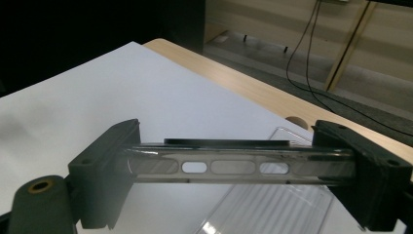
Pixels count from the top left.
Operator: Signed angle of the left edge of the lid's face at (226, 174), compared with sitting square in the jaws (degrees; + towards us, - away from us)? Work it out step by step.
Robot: Normal (right, down, forward): (0.00, 0.10, -1.00)
Line between the fingertips: (1.00, 0.01, 0.01)
Result: 0
